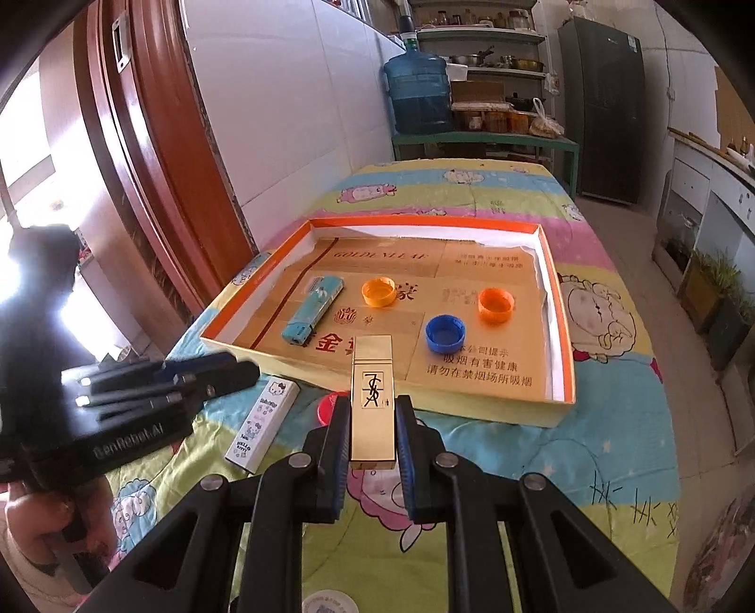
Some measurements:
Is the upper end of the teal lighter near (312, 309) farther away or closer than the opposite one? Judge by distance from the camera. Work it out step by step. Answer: Ends: upper (336, 274); lower (290, 343)
Axis, lower to upper (right, down, forward): x=0.36, y=-0.71, z=0.61
Result: farther away
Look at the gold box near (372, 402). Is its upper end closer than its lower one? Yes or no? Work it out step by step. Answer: Ends: upper (370, 335); lower (374, 469)
Axis, lower to upper (right, down, forward): x=-0.04, y=-0.70, z=0.71
Result: no
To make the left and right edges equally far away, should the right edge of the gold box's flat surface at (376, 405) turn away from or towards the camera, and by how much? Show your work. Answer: Normal (right, down, forward): x=-0.10, y=-0.71, z=-0.70
Result: turn it 7 deg away from the camera
